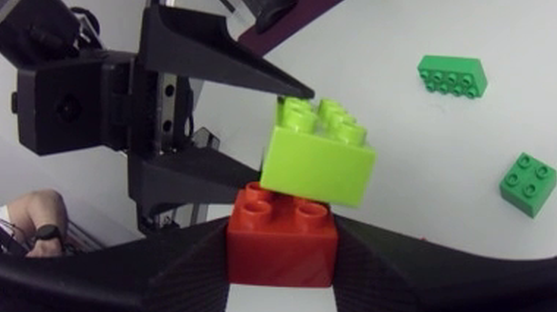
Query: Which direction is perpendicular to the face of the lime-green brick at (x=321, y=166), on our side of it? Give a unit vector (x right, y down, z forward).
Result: x=-0.04, y=0.30, z=-0.95
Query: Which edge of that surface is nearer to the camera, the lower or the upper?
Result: the upper edge
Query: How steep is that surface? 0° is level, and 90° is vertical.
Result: 68°
